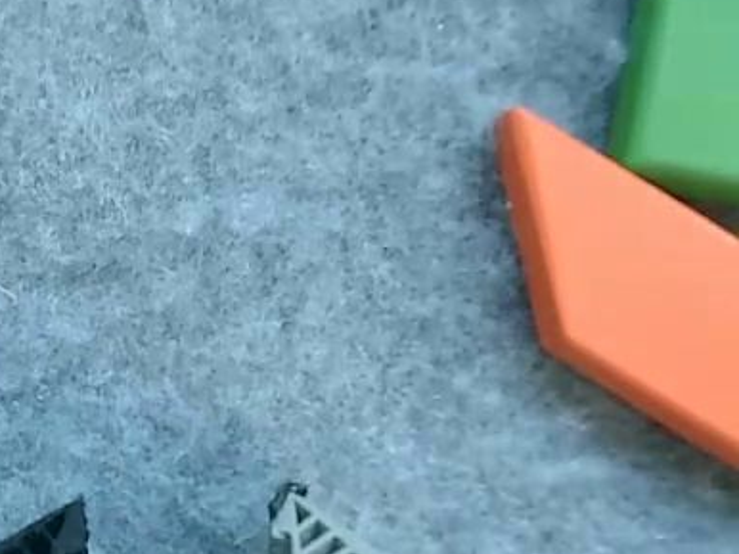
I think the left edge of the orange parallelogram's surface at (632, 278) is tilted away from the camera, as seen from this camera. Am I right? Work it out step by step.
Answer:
Normal (right, down, forward): [0.14, -0.17, -0.98]
Result: no
